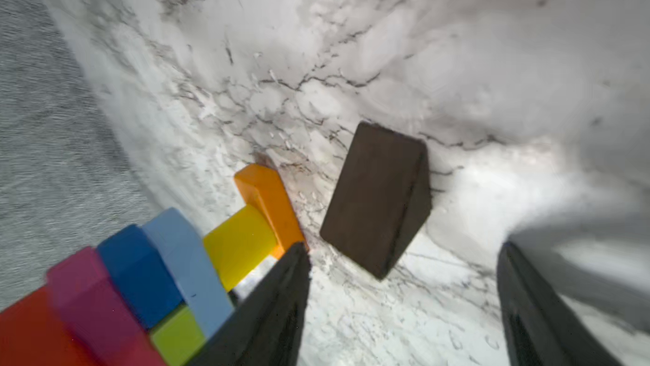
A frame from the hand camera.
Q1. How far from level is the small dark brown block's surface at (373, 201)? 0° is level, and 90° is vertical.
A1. 44 degrees

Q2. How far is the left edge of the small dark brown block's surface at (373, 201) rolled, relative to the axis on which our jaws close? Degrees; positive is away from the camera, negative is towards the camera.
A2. 30

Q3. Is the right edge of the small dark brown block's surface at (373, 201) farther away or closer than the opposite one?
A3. Closer

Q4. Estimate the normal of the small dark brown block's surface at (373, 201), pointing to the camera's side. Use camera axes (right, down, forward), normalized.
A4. [-0.68, -0.14, -0.72]

